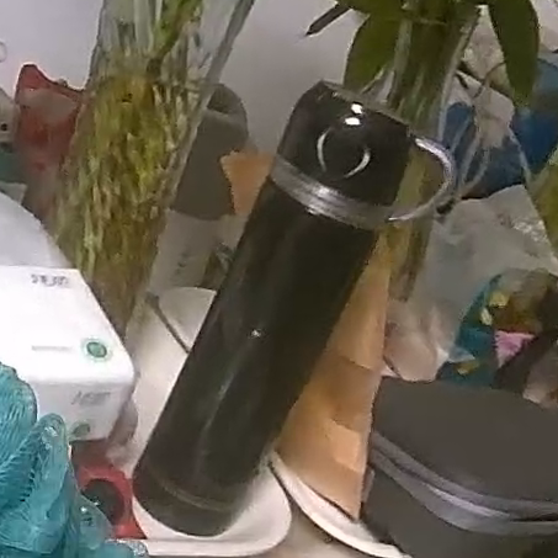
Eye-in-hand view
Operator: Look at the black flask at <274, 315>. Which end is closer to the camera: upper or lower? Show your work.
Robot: Ends: upper <363, 98>; lower <171, 528>
Axis, lower to upper (right, down, forward): x=0.39, y=-0.87, z=-0.30
Result: upper
